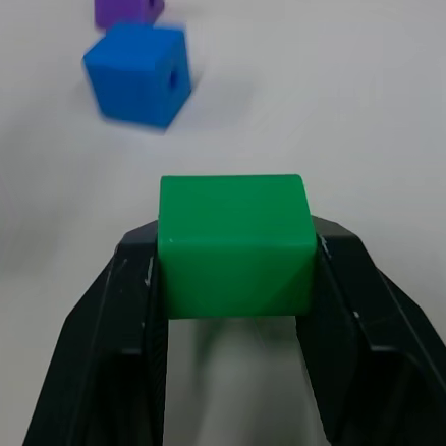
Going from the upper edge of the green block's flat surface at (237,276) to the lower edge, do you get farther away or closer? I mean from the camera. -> farther away
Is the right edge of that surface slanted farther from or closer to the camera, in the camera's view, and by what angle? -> farther by 5°
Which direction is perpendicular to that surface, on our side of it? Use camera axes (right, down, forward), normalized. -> (0.04, 0.54, -0.84)
